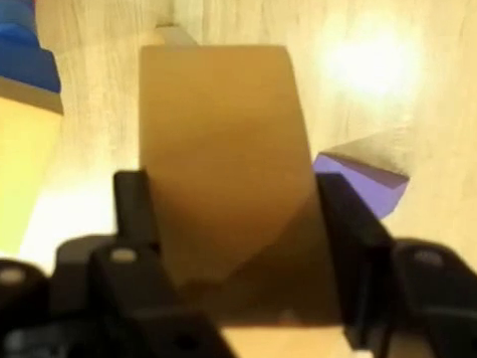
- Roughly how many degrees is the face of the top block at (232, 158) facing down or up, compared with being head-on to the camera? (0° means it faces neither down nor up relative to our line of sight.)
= Up by 33 degrees.
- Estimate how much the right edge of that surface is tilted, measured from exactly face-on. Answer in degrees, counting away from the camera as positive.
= 6
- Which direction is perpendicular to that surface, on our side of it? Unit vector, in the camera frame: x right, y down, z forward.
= x=0.10, y=-0.52, z=-0.85
